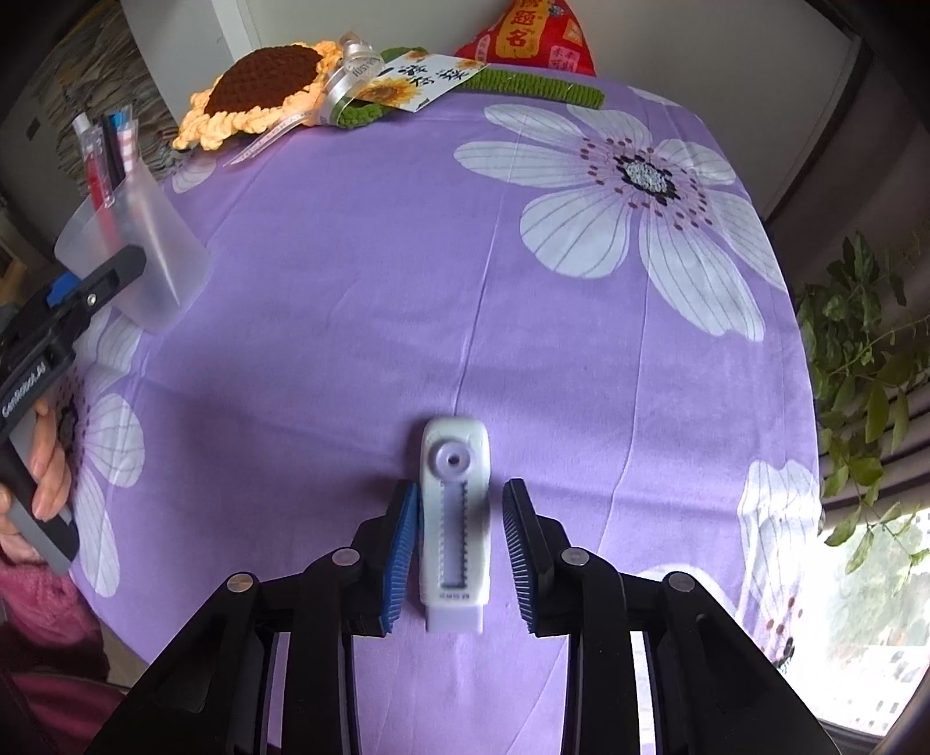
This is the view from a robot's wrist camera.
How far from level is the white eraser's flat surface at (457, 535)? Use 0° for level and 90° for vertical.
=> 6°
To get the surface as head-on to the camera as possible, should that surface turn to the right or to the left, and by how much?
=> turn it to the right by 2°
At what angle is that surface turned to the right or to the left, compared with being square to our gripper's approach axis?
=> to the left by 2°
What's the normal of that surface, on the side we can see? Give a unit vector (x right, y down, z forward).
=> (-0.02, -0.28, -0.96)
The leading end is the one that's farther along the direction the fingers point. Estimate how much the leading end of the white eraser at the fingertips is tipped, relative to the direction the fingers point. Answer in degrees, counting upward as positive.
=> 63
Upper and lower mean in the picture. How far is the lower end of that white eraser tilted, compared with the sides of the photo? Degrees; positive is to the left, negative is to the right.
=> -1
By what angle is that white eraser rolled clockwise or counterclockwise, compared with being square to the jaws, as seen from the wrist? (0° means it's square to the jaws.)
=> counterclockwise by 1°
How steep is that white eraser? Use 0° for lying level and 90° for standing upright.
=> 7°
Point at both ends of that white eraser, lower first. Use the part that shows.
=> (457, 633) and (454, 416)
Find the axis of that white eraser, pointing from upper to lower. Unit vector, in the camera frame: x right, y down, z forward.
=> (0.01, 0.96, -0.27)
